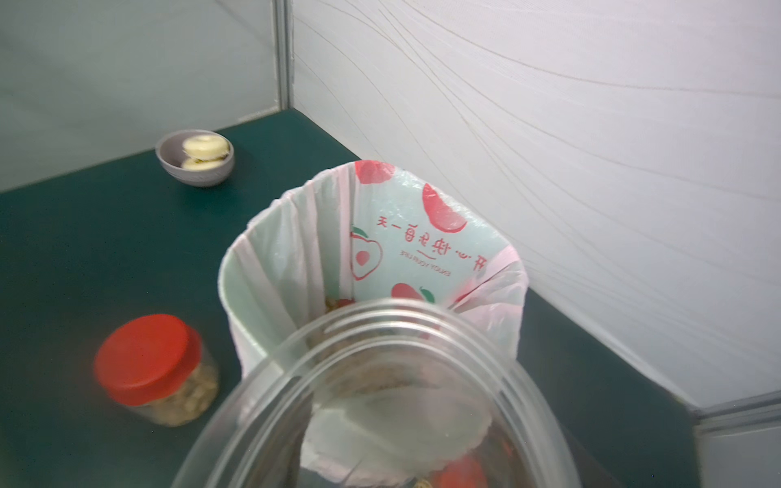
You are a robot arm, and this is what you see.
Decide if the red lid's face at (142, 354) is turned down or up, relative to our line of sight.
Up

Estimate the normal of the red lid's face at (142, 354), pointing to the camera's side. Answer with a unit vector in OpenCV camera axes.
(0.29, -0.61, -0.74)

